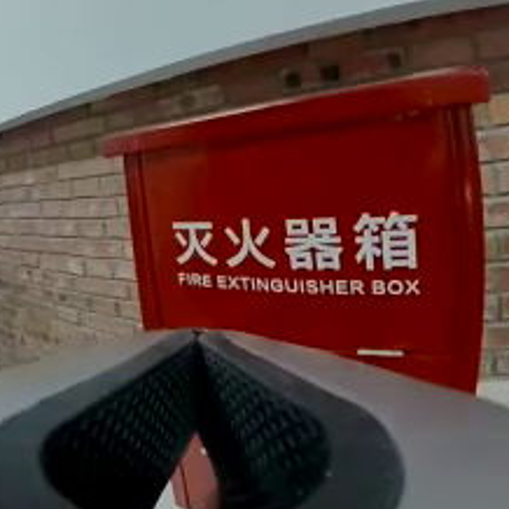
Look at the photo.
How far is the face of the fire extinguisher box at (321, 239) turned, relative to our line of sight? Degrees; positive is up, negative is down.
-17
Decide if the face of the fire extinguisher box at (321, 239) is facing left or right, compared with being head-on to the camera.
Left
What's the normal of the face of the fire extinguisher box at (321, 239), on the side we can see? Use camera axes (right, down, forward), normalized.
(-0.38, 0.31, -0.87)
